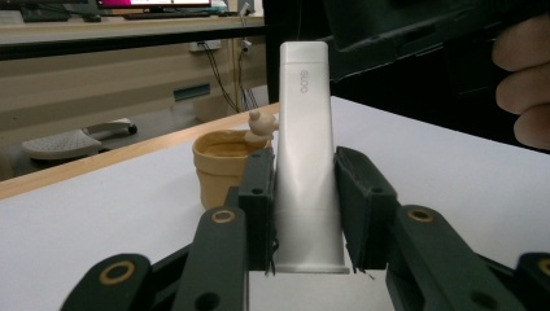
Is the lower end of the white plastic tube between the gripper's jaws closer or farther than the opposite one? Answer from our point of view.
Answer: closer
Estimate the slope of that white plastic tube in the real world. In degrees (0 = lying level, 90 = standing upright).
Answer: 38°
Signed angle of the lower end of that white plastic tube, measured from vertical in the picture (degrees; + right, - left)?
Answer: 1
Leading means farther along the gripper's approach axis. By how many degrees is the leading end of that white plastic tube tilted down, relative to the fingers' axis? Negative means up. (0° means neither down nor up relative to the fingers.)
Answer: -49
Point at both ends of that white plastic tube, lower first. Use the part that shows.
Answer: (309, 272) and (304, 41)
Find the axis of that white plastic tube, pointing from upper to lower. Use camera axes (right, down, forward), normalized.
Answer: [-0.02, 0.92, -0.39]
